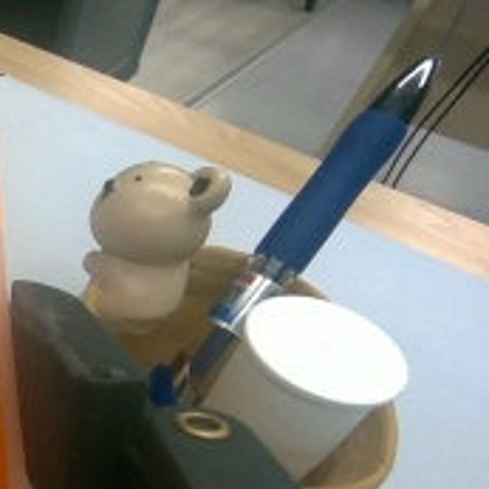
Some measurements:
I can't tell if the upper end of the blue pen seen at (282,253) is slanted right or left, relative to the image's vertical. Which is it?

right

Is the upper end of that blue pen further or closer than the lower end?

further

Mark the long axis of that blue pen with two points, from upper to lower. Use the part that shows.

(436,58) and (164,405)

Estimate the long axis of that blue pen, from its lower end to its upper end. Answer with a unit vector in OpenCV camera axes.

x=0.54, y=-0.83, z=0.17

